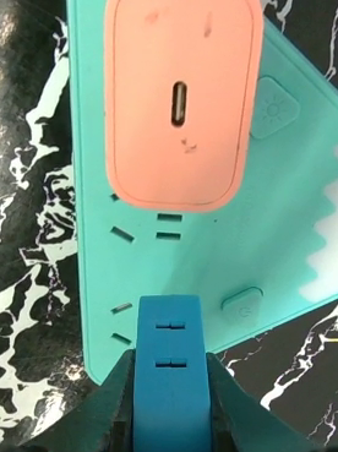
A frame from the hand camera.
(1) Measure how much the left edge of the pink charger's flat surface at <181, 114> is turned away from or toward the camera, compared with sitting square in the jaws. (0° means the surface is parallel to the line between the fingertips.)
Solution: 0 degrees
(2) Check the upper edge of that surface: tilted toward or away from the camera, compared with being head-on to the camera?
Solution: toward
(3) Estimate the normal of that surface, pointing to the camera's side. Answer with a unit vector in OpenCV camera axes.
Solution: x=-0.02, y=0.42, z=-0.91
